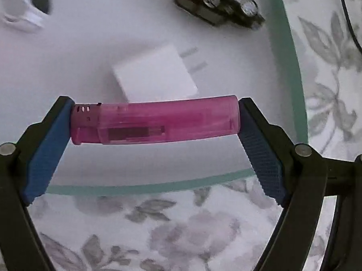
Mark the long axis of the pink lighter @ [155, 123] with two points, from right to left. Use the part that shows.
[239, 114] and [70, 125]
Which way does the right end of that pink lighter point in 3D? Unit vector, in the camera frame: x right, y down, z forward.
[0.99, -0.09, 0.11]
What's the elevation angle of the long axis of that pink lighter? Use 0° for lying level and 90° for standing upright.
2 degrees
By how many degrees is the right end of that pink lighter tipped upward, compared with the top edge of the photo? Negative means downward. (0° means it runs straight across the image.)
4
